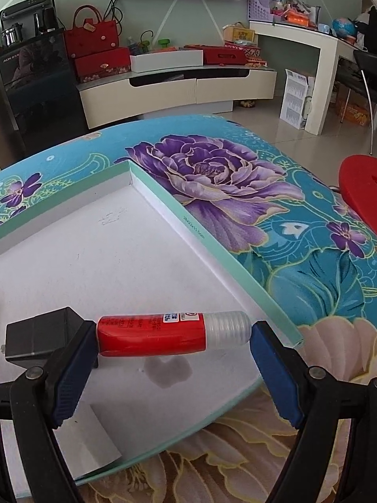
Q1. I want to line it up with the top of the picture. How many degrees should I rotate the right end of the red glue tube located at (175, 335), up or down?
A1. turn it 3 degrees down

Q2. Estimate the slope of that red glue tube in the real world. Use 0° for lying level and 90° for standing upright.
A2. 3 degrees

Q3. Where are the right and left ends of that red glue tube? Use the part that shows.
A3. (253, 327) and (96, 336)

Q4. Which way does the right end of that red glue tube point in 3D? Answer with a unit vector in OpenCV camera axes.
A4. [0.99, -0.05, 0.09]

